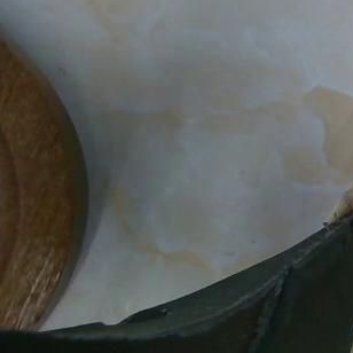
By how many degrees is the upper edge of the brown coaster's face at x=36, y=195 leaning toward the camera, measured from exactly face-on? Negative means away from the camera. 3
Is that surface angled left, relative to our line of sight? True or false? True
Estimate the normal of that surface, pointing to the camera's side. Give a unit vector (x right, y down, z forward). [-0.13, 0.02, -0.99]
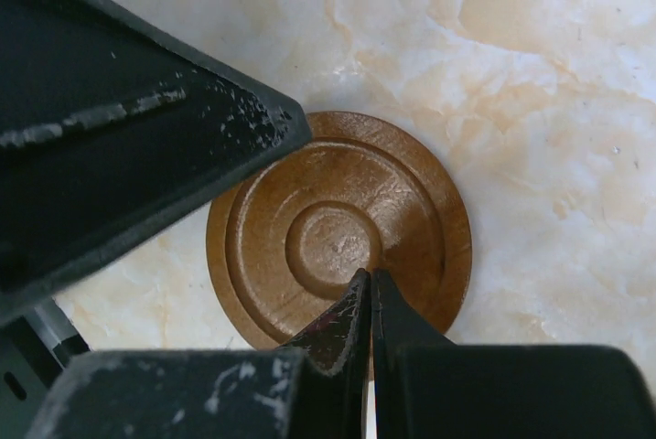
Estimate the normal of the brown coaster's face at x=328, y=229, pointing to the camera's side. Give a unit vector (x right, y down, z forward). [-0.28, 0.08, -0.96]
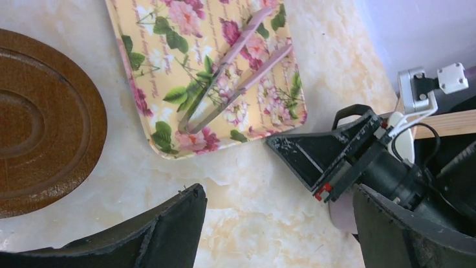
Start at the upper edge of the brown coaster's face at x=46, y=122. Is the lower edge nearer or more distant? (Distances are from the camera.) Nearer
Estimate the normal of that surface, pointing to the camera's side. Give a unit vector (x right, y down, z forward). [0.58, -0.16, -0.80]
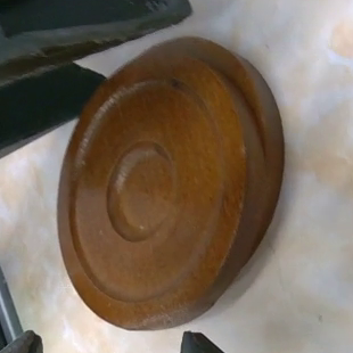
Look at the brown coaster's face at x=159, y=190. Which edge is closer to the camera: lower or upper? Lower
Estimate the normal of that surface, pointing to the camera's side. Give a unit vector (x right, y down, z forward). [-0.66, -0.13, -0.74]
